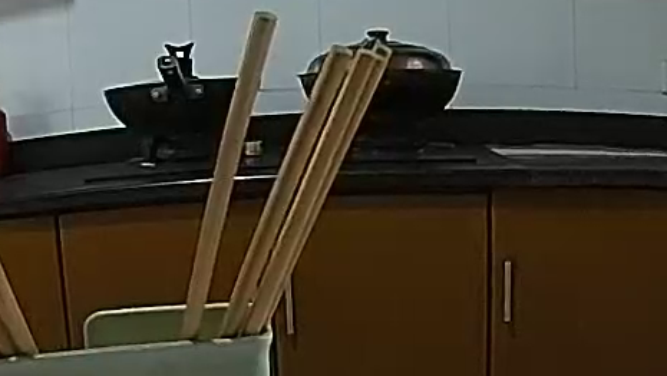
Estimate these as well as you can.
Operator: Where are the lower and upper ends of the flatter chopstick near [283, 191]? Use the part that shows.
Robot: [226, 337] and [344, 48]
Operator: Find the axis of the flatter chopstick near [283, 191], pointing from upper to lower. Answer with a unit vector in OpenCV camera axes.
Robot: x=-0.38, y=0.90, z=0.22
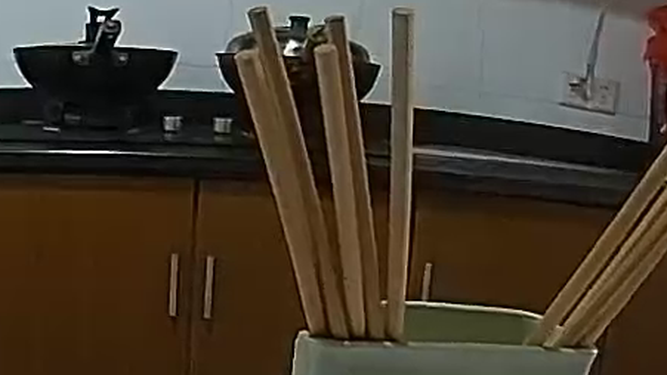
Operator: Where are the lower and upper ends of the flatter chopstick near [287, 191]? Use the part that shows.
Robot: [324, 335] and [246, 49]
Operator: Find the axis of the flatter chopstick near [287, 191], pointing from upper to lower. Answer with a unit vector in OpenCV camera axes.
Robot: x=0.18, y=0.83, z=0.53
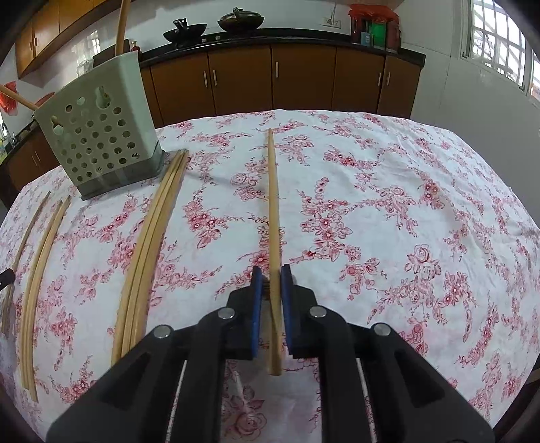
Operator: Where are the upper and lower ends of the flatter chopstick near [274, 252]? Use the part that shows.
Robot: [271, 128] and [277, 375]
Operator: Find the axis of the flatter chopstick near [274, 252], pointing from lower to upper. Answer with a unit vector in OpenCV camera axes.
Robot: x=-0.01, y=-0.77, z=0.64
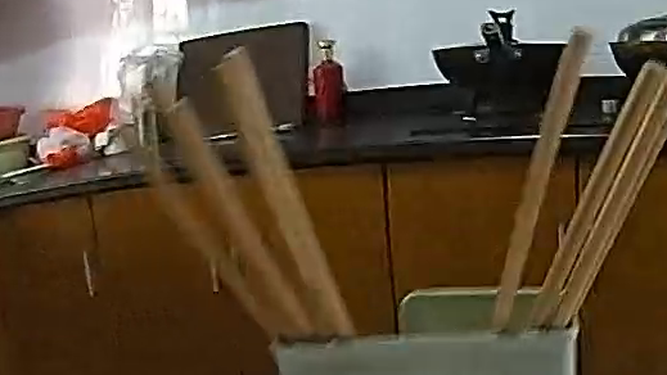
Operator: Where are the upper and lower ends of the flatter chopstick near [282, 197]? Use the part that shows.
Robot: [227, 53] and [344, 339]
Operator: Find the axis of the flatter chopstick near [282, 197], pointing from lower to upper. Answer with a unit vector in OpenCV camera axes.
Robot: x=-0.40, y=-0.92, z=0.01
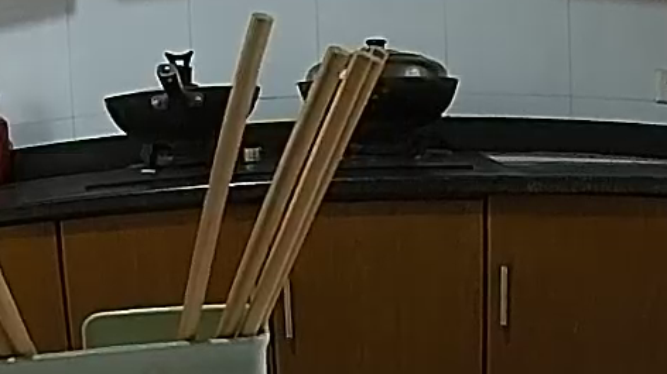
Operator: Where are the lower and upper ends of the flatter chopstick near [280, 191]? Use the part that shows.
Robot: [223, 337] and [340, 48]
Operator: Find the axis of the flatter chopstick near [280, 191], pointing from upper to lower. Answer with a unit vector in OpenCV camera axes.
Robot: x=-0.37, y=0.88, z=0.30
